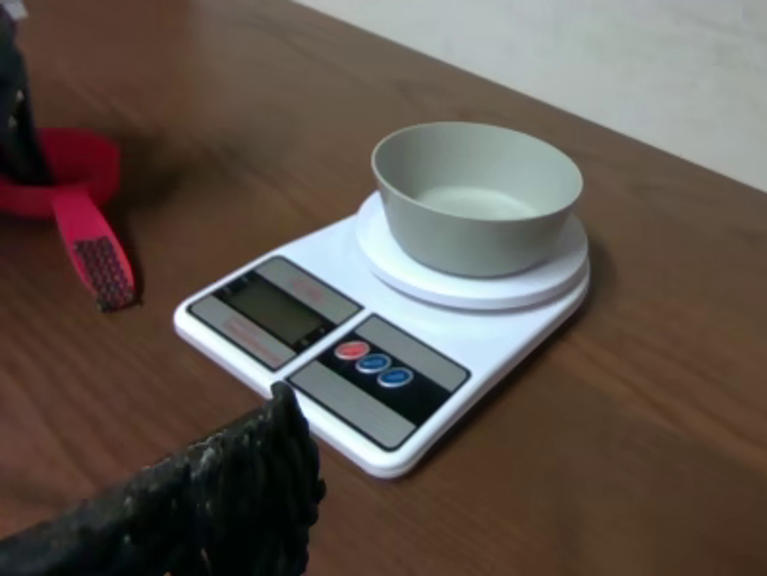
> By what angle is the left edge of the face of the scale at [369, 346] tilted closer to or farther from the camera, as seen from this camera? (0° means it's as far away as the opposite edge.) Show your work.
Normal (right, down, forward): (-0.07, -0.74, -0.67)
Result: 8° farther.
